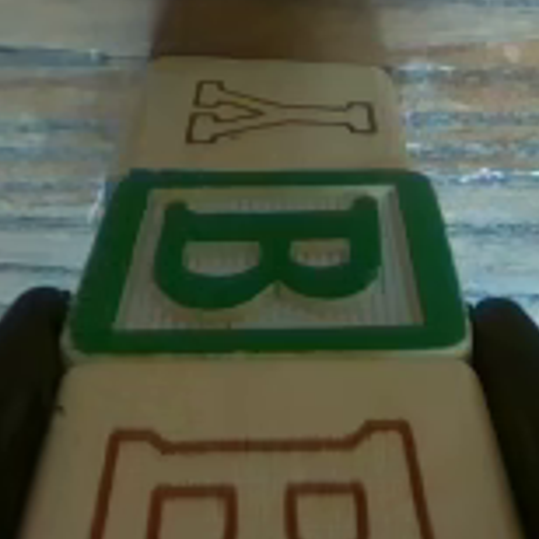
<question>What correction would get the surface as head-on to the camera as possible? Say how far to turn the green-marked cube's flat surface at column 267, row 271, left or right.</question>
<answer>turn it left by 2 degrees</answer>
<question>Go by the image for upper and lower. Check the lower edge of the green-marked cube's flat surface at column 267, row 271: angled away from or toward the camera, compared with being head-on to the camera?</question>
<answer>toward</answer>
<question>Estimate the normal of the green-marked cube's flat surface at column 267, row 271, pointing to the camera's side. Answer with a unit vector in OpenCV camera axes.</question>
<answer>(0.02, -0.81, -0.58)</answer>
